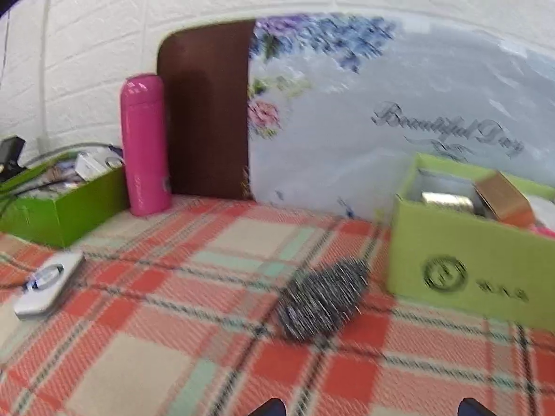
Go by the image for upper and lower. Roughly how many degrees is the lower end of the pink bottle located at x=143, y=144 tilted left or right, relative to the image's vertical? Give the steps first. Ends: lower x=153, y=213; upper x=140, y=74
Result: right by 5°
